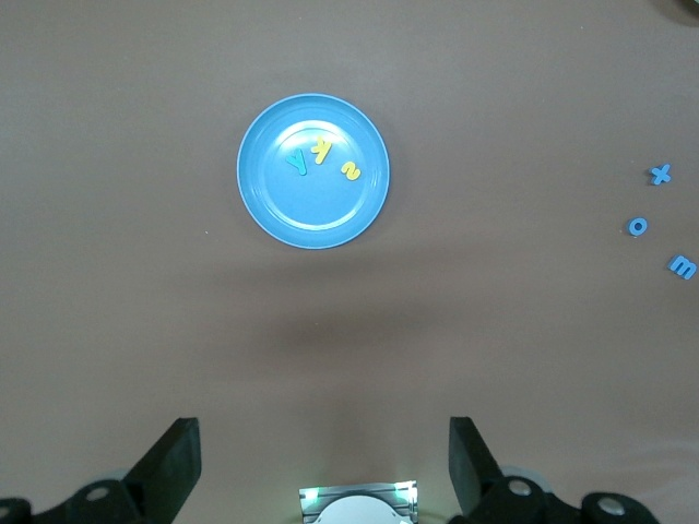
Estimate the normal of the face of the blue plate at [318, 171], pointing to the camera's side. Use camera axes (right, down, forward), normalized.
x=0.01, y=0.23, z=-0.97
